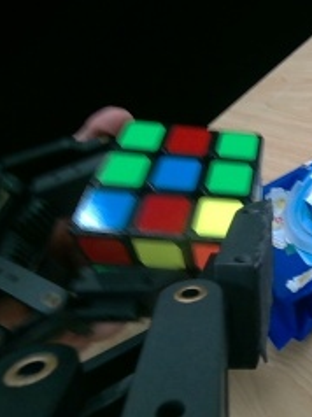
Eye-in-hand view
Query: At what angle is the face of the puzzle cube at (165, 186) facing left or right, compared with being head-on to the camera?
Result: 14° left
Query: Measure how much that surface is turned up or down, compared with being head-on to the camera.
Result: 42° up
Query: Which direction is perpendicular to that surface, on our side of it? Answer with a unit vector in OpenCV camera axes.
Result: x=-0.20, y=-0.61, z=-0.76
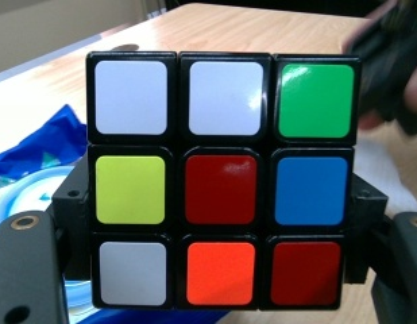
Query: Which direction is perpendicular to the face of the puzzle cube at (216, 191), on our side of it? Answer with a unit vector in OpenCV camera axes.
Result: x=0.06, y=0.13, z=-0.99
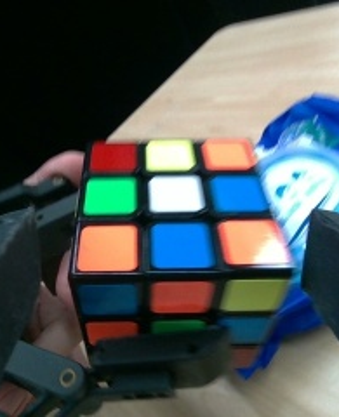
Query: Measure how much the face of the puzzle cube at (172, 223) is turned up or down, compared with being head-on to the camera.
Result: 42° up
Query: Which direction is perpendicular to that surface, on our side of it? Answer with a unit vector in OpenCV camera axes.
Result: x=0.03, y=-0.70, z=-0.72
